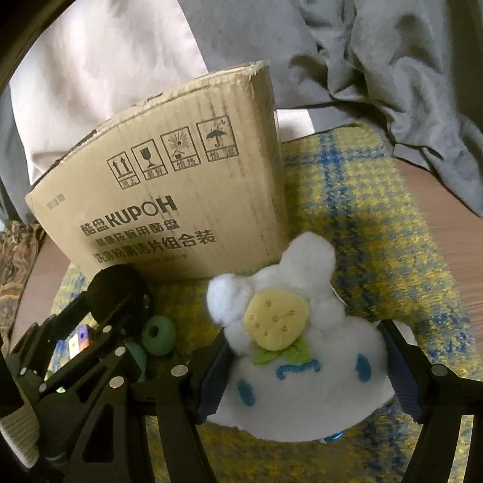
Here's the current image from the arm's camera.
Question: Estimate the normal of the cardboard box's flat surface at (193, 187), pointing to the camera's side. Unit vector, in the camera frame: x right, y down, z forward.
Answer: [-0.08, 0.74, -0.67]

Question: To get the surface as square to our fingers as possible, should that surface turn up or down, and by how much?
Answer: turn it 38° up

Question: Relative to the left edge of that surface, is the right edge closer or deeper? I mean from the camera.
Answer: closer

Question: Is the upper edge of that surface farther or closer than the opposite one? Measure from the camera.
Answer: closer

